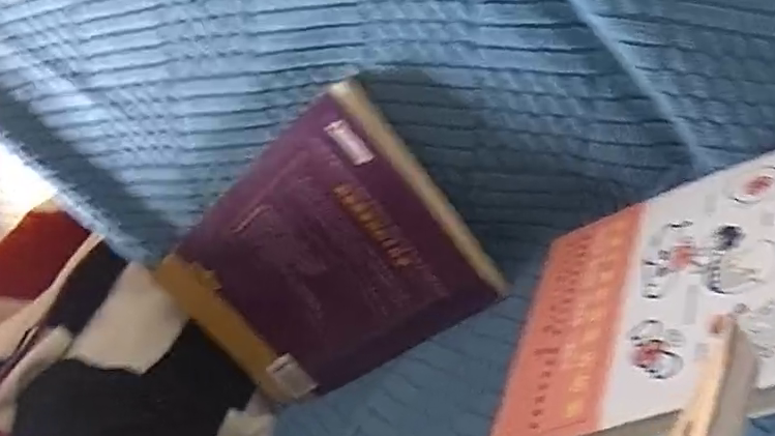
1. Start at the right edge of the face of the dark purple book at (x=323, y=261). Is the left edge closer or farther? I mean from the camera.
Farther
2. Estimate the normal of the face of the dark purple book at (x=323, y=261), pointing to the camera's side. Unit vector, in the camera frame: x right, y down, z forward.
[-0.48, 0.42, -0.77]
